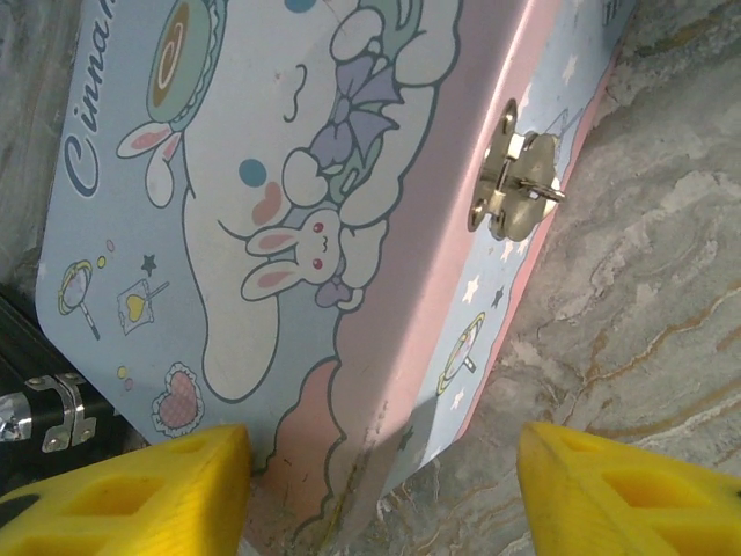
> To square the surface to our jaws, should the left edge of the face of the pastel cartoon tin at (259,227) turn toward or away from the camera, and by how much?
Turn it toward the camera by 30 degrees.
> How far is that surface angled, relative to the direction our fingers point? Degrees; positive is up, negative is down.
25
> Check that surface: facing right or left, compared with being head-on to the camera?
Left.
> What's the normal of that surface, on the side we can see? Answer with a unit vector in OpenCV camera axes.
[-0.52, 0.00, -0.85]
